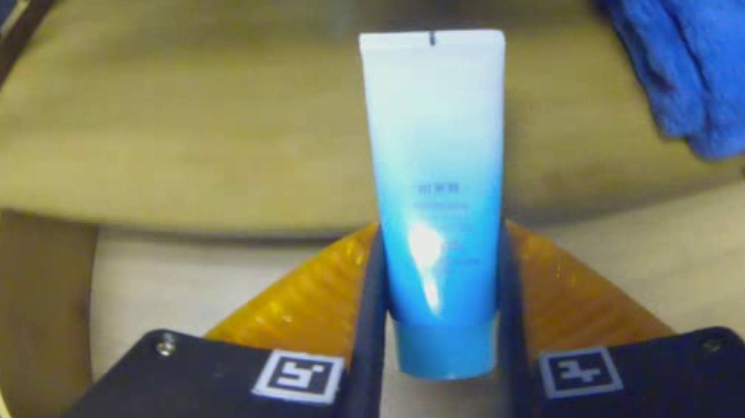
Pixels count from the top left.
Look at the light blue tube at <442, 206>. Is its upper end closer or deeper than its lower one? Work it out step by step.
Ends: upper <441, 30>; lower <443, 379>
Axis, lower to upper (right, down, forward): [-0.03, -0.94, -0.35]
Result: Closer

